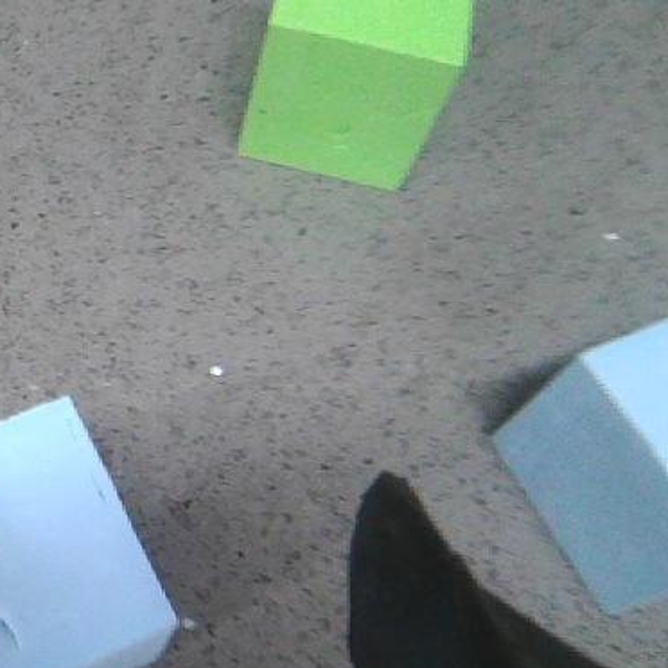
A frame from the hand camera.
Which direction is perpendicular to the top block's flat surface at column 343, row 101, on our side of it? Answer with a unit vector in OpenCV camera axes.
x=-0.16, y=0.84, z=-0.53

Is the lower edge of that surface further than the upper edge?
Yes

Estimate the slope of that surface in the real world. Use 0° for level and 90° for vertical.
90 degrees

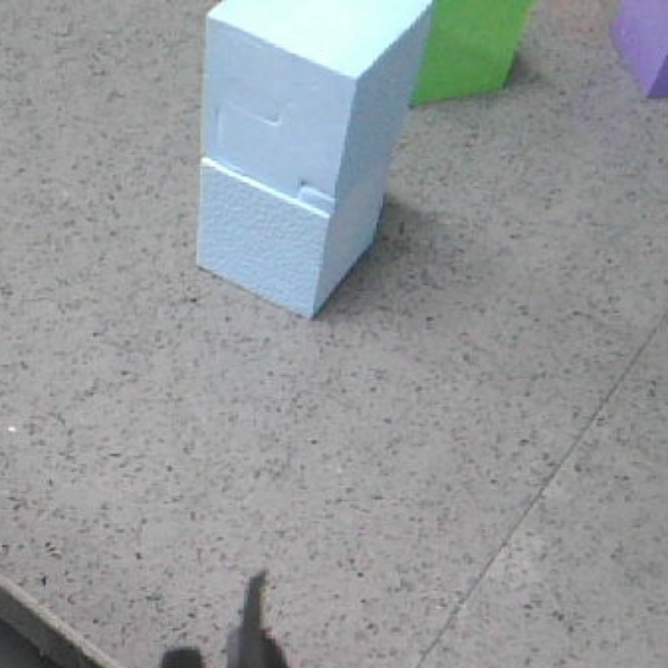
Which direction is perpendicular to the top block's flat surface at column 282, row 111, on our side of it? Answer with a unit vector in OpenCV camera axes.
x=-0.48, y=0.61, z=-0.63

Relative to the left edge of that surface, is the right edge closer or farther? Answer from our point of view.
Closer

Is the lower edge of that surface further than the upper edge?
Yes

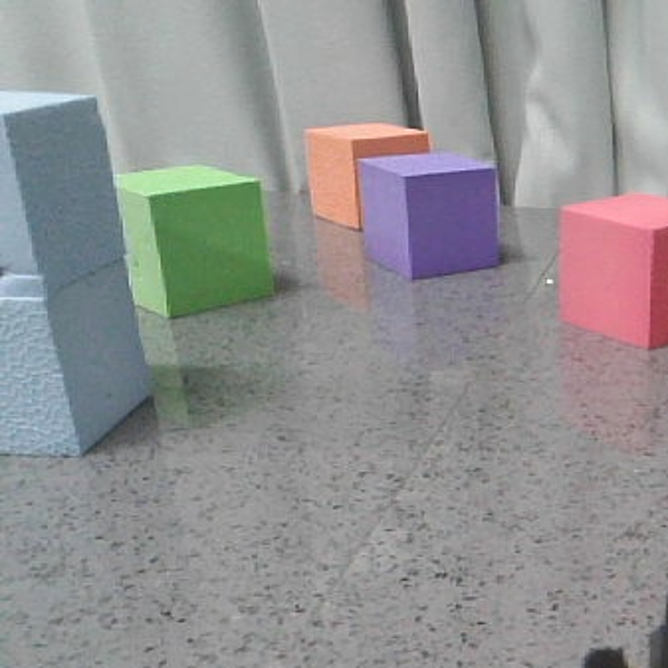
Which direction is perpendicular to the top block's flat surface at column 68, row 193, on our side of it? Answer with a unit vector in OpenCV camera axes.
x=0.95, y=0.01, z=-0.30

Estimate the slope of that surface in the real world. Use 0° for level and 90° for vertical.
89 degrees

